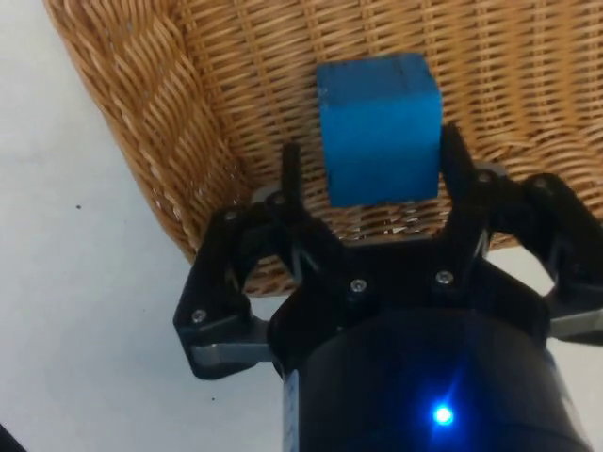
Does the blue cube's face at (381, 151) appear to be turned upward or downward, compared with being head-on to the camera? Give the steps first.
Normal (right, down, forward): (-0.01, 0.54, -0.84)
Result: down

